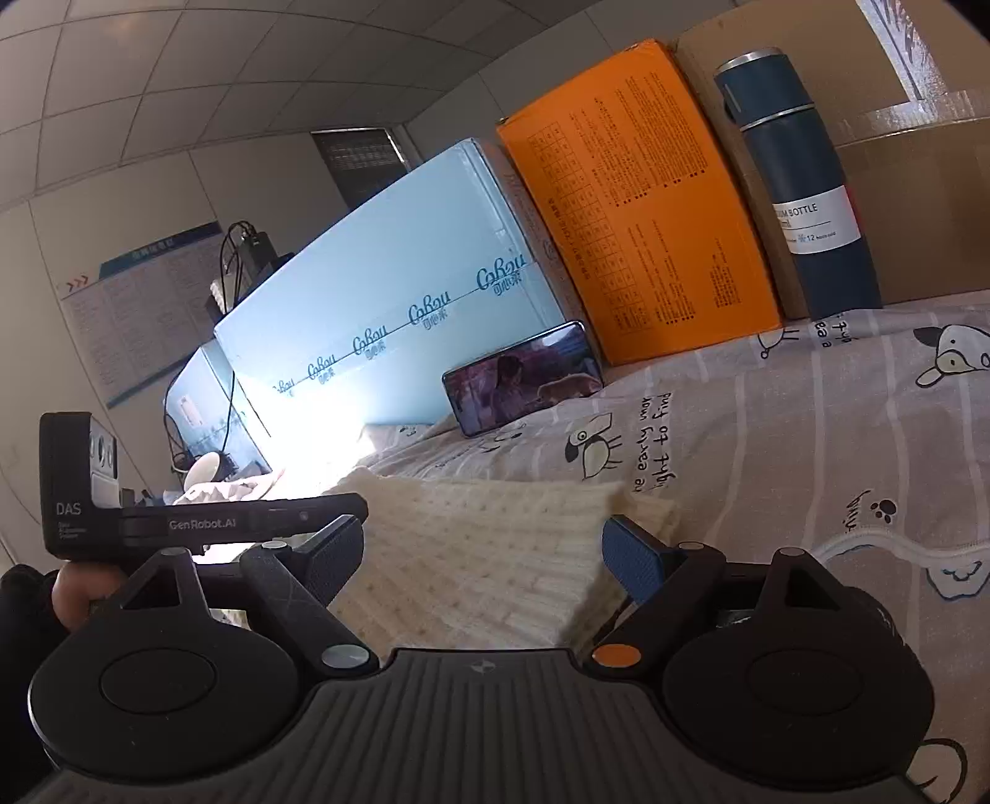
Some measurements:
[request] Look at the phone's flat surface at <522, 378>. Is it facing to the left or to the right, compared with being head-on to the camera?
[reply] left
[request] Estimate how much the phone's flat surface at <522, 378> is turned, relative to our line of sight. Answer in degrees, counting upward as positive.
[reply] -7
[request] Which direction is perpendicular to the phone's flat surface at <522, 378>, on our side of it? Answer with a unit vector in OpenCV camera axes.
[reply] (-0.37, 0.17, -0.91)
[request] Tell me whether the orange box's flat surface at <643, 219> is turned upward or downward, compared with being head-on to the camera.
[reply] down
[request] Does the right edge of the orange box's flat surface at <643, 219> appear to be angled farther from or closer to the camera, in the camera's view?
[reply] closer
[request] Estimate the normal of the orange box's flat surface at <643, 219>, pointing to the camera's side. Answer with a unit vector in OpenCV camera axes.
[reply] (-0.58, 0.48, -0.66)
